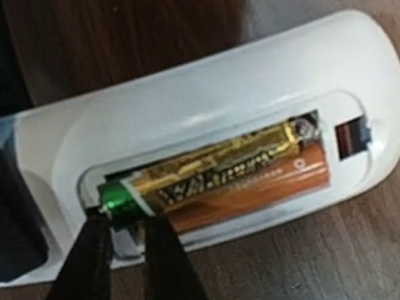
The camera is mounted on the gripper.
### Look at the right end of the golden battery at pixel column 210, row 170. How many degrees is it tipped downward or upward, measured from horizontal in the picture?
22° up

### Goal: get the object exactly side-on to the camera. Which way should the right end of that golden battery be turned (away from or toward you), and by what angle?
turn it 1° toward me

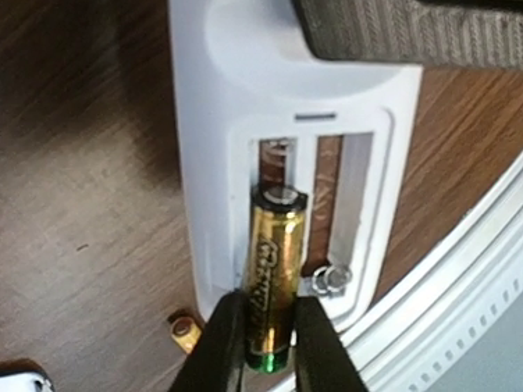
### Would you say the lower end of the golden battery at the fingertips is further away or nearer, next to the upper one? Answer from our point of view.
further away

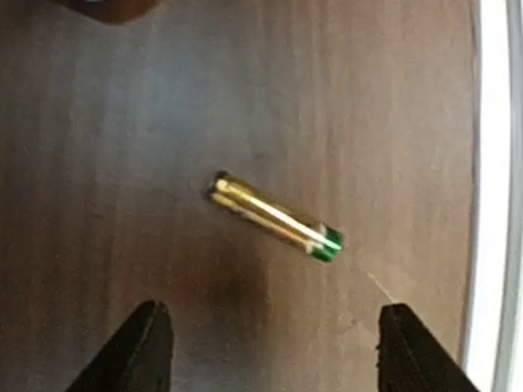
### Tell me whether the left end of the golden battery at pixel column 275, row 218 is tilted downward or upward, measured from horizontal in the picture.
up

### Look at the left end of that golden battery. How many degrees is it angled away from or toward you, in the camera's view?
7° toward

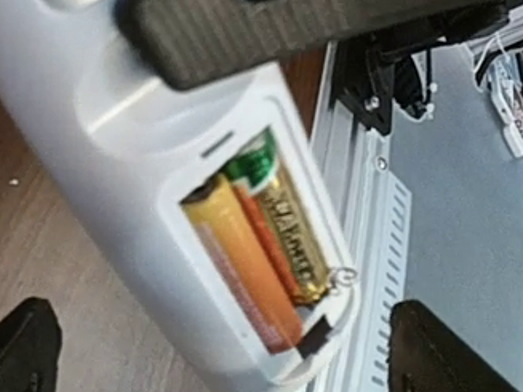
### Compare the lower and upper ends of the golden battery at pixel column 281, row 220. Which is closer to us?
upper

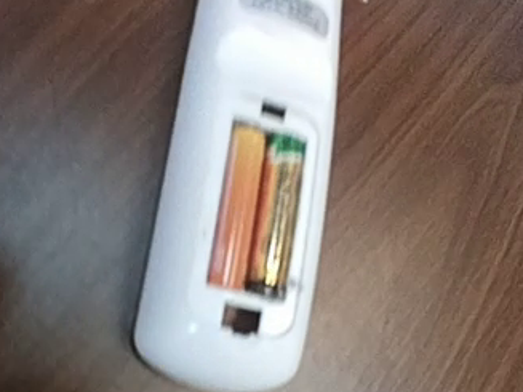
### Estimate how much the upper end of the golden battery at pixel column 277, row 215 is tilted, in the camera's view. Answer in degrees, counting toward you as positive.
-17

